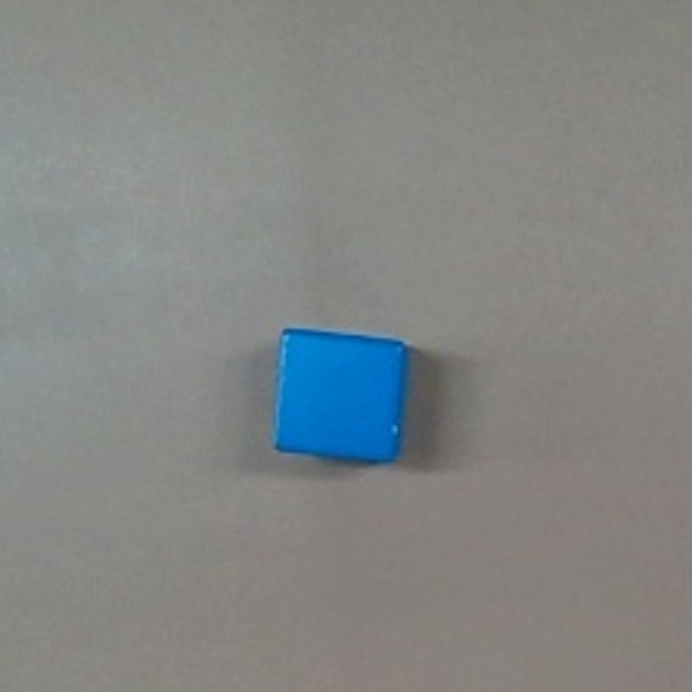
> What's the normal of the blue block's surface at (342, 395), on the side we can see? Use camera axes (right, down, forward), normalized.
(-0.12, -0.04, -0.99)
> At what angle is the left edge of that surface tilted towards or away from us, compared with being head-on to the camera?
7 deg away.
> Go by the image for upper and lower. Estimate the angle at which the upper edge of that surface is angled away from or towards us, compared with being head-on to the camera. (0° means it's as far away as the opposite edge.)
0 deg.
